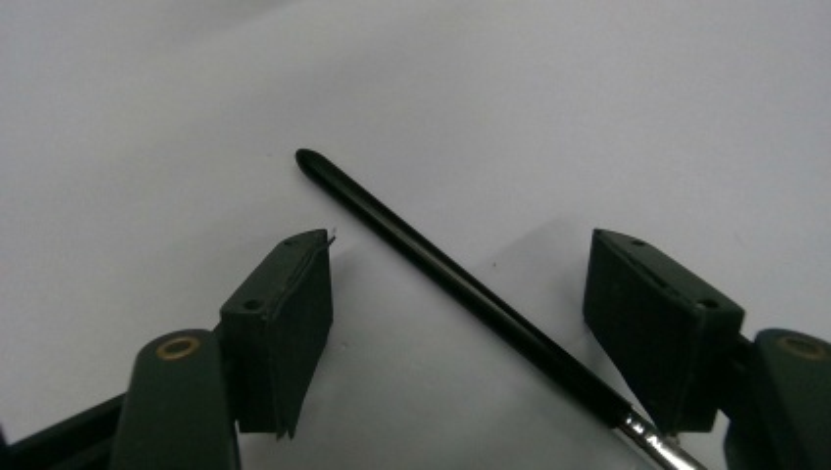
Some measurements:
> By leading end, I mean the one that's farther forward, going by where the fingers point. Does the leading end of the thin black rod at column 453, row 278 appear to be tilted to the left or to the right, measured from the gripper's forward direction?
Left
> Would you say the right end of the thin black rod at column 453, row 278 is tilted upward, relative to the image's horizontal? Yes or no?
No
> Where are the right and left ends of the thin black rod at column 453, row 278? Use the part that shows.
column 626, row 421 and column 299, row 151
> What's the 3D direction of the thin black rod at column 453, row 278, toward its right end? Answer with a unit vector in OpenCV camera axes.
[0.76, 0.62, -0.20]
